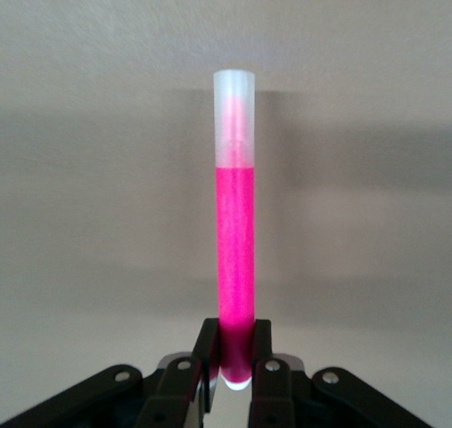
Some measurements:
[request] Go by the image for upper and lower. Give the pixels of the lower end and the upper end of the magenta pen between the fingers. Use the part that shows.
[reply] [235, 389] and [235, 70]
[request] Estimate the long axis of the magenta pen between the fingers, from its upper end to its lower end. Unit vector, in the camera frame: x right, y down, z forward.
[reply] [0.00, 0.99, 0.16]
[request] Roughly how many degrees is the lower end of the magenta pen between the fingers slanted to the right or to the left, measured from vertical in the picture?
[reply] 0°.
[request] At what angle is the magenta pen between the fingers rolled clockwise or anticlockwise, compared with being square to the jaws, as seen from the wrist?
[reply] 1° clockwise.
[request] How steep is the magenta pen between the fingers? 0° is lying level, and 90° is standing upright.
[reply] 11°.
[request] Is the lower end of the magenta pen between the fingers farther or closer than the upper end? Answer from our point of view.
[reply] Farther.
